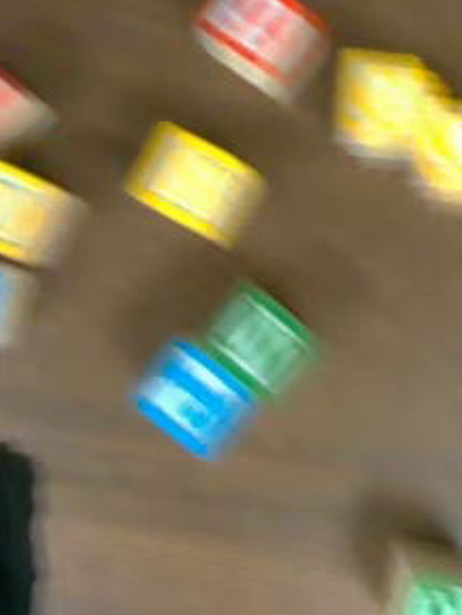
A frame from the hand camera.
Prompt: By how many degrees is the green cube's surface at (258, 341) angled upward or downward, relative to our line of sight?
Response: downward by 6 deg

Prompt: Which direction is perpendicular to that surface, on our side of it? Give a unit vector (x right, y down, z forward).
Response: [-0.09, 0.05, -0.99]

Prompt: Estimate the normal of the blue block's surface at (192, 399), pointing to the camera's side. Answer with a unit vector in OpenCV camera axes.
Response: [-0.08, 0.06, -0.99]

